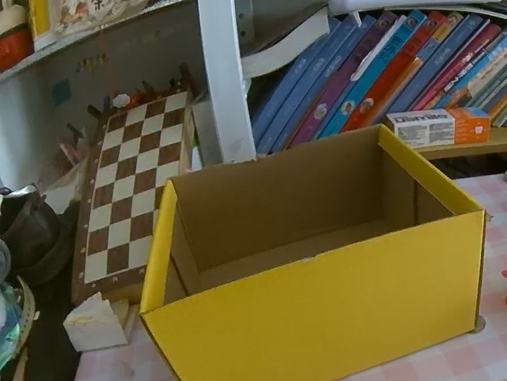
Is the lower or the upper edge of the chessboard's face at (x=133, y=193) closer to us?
lower
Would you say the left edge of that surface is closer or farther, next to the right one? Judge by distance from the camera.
farther
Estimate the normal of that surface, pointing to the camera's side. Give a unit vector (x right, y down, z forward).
(-0.22, -0.57, -0.79)
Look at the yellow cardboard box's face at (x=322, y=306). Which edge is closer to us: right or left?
left
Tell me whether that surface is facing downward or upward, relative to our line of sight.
down
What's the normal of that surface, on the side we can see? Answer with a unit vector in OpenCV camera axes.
(0.10, 0.40, -0.91)
